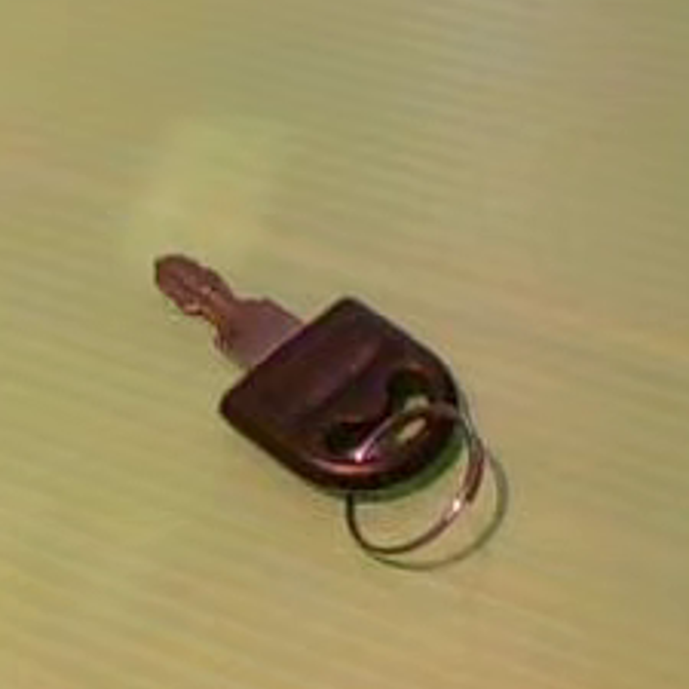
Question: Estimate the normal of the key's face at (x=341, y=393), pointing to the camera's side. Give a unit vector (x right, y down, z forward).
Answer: (-0.13, -0.60, -0.79)

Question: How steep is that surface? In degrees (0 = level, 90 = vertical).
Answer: 4 degrees

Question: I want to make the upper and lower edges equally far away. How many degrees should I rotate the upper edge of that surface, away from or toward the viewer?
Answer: turn it 35 degrees toward the viewer

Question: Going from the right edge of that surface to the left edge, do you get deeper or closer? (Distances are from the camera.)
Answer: deeper

